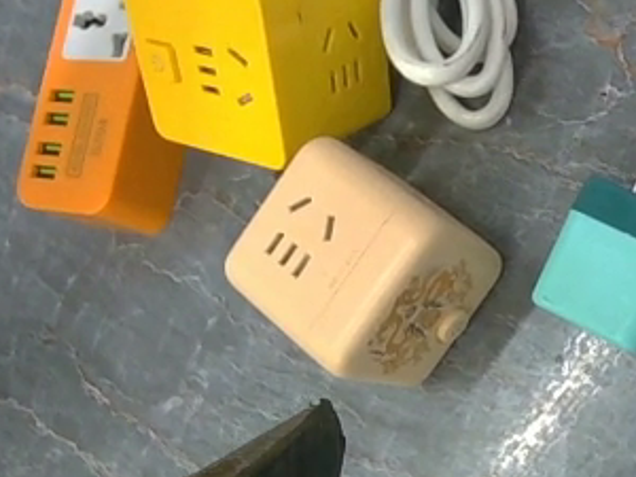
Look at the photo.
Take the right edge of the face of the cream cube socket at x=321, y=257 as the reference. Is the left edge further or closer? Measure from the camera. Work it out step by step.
Normal (right, down, forward): [-0.58, -0.22, -0.79]
Result: Further

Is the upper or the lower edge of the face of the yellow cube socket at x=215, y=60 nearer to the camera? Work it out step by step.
Normal (right, down, forward): [-0.62, 0.43, -0.66]
Result: Upper

